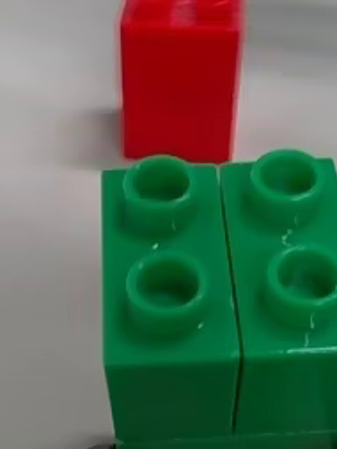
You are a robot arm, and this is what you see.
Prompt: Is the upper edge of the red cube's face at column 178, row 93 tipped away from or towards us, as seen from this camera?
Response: Towards

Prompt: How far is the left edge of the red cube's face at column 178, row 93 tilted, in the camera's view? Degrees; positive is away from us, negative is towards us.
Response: 2

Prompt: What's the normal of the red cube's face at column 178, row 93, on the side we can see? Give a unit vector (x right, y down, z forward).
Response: [-0.04, 0.49, -0.87]

